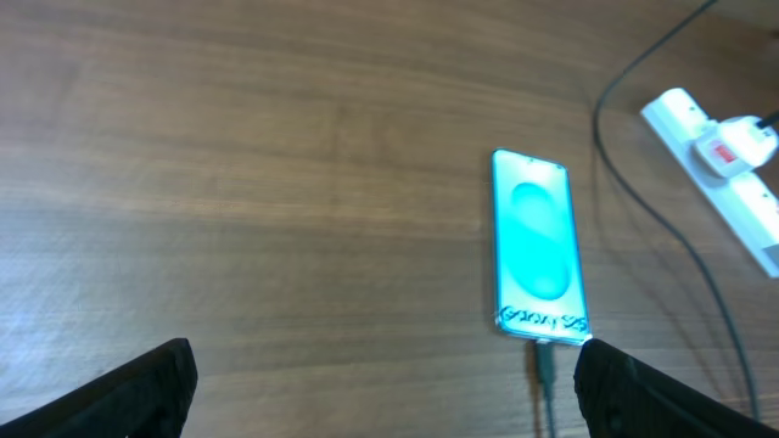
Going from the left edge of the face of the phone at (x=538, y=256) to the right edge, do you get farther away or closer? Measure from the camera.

farther away

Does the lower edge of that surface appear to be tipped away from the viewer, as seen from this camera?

no

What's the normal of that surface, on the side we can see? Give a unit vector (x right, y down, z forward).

x=0.26, y=-0.42, z=-0.87

